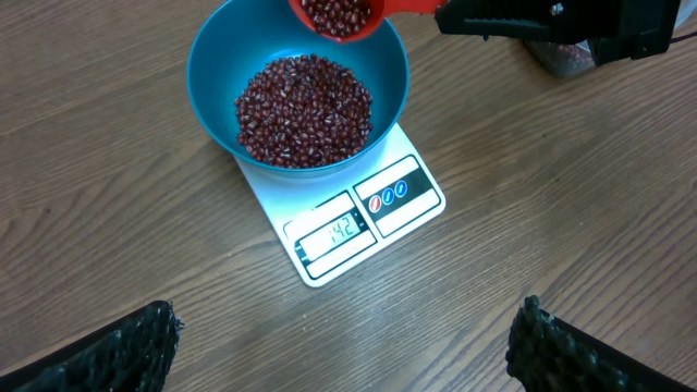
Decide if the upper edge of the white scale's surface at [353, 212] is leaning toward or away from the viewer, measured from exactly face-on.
away

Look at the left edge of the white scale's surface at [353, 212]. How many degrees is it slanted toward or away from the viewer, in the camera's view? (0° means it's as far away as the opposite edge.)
7 degrees toward

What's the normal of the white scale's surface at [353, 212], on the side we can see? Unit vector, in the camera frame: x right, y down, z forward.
(0.10, -0.20, -0.98)

